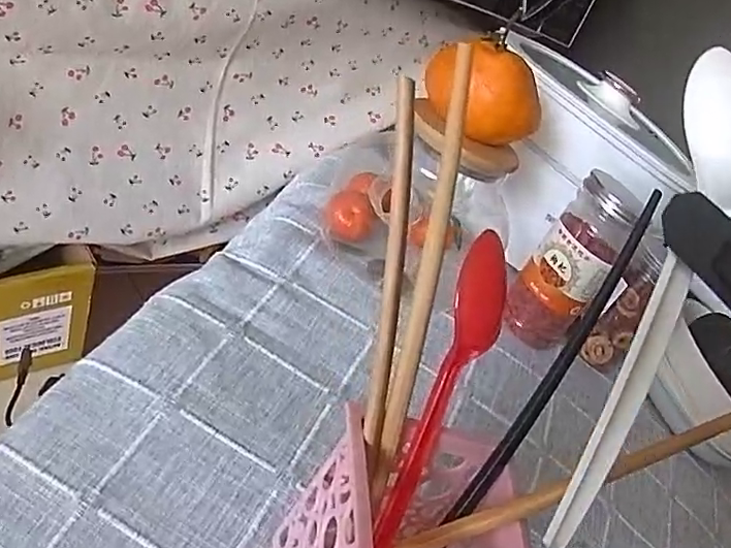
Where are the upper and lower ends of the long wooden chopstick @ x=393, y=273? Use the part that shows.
x=406, y=73 and x=363, y=474
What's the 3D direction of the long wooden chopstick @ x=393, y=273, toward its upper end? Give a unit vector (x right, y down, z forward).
x=0.12, y=-0.98, z=-0.14
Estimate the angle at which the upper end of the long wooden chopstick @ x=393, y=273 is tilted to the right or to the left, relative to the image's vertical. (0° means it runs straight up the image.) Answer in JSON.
{"direction": "right", "degrees": 6}
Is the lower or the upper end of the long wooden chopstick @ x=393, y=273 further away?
the lower end
